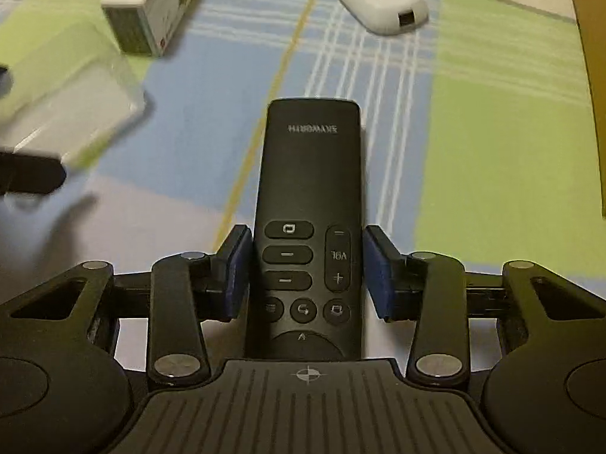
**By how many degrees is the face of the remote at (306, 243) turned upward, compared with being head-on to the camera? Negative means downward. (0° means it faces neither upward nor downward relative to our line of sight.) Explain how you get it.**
Normal (right, down, forward): [-0.02, -0.36, -0.93]
Result: 19

